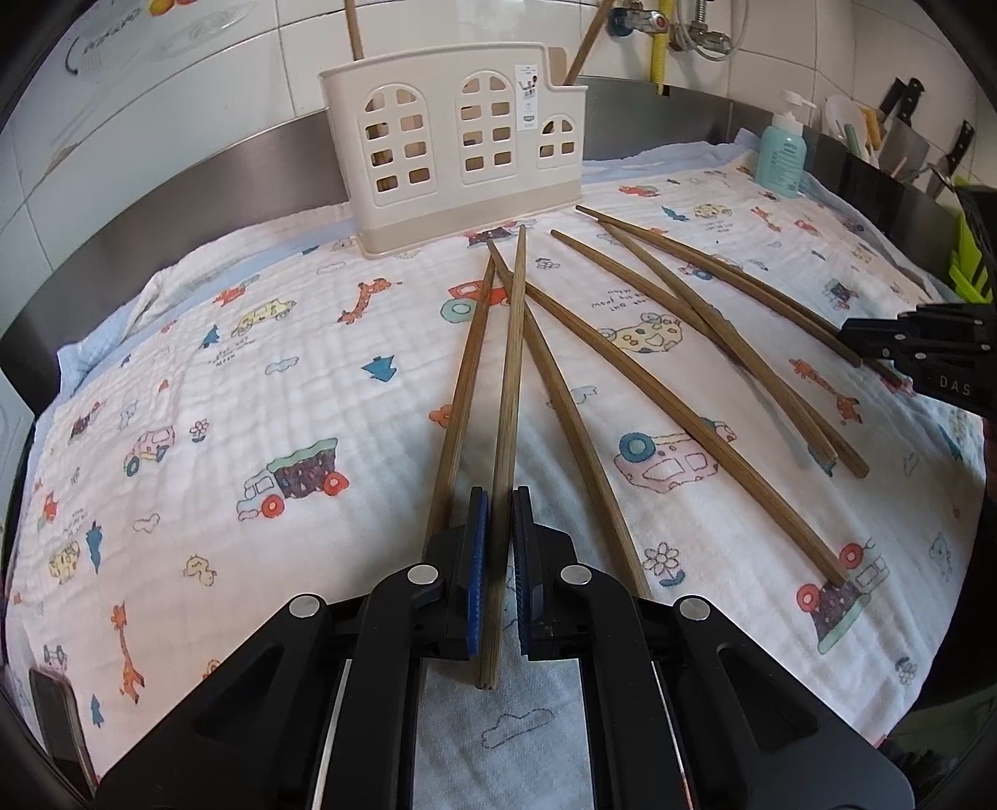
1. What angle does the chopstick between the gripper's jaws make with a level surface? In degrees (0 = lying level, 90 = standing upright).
0 degrees.
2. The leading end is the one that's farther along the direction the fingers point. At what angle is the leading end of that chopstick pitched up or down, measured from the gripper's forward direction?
Up by 36 degrees.
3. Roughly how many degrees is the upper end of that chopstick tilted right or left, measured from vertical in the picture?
Right by 4 degrees.
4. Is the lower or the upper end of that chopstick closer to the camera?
Lower.
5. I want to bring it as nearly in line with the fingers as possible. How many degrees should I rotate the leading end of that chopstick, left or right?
Turn it left by 5 degrees.
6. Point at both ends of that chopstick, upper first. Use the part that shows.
(x=522, y=226) and (x=487, y=689)
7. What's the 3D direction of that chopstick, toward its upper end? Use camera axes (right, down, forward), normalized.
(0.08, -0.78, 0.62)
